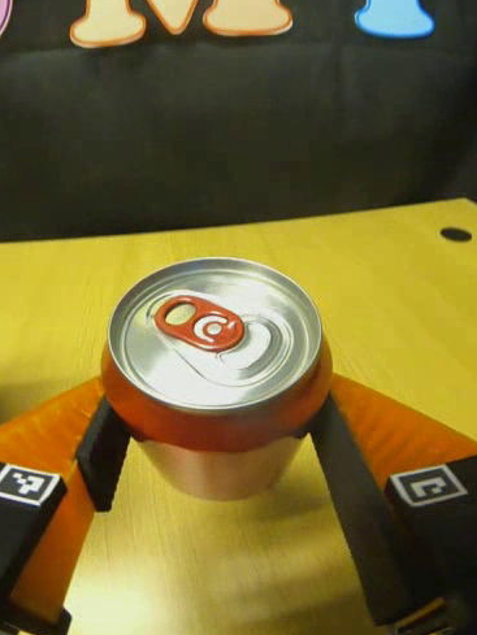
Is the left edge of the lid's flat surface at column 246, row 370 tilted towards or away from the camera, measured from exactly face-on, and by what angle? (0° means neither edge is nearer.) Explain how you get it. Normal (right, down, forward): (0.04, -0.43, -0.90)
Result: Towards the camera by 3°
